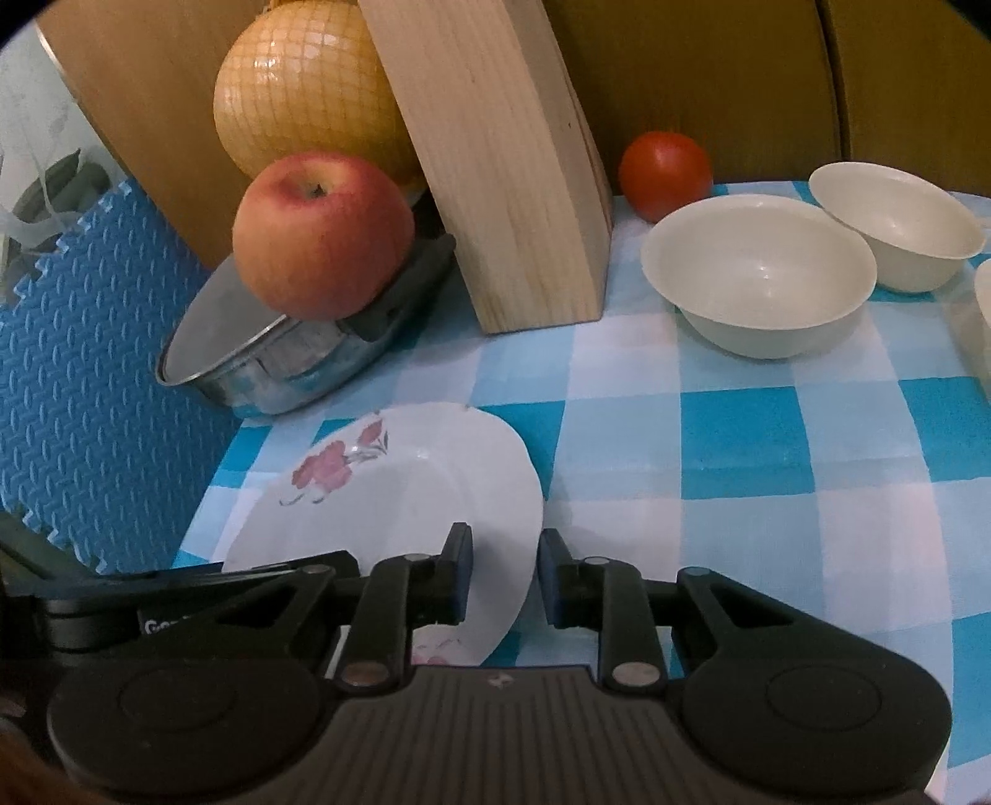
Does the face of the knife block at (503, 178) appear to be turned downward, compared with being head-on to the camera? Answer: Yes.
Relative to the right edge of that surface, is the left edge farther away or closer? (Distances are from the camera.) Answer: Farther away.
